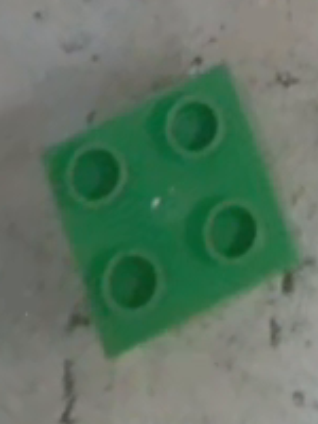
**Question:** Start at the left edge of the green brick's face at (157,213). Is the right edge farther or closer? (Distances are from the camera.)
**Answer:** Closer.

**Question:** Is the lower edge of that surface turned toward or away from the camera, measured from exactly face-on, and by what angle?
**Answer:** Toward by 1 degree.

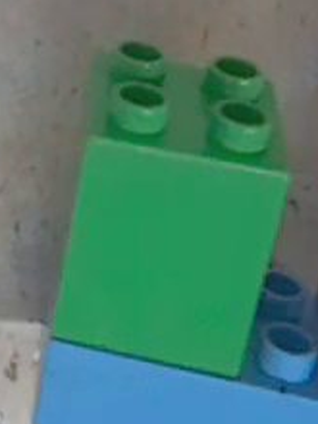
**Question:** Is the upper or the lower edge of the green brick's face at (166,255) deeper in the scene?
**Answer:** Lower.

